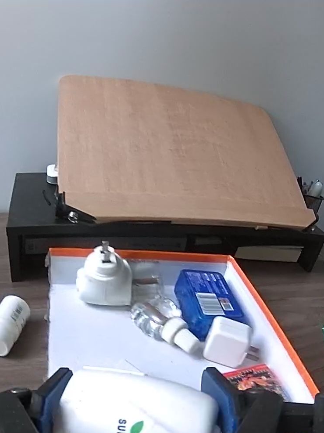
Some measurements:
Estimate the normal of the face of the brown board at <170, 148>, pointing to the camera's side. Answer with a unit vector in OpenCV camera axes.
x=0.33, y=-0.48, z=-0.81
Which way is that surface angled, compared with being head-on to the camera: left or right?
right
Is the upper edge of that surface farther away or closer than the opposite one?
farther away
